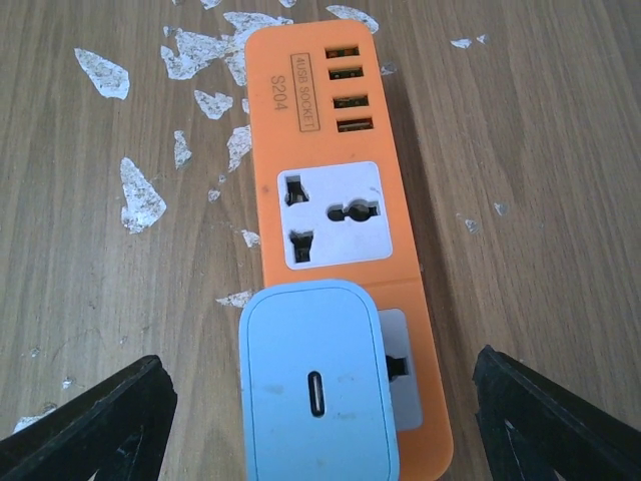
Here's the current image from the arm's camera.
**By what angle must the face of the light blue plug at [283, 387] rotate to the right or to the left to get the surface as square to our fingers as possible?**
Turn it left by 2 deg

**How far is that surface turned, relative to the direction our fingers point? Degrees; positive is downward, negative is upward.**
-41

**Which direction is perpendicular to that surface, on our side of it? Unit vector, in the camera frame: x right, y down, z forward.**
[0.01, -0.26, -0.96]

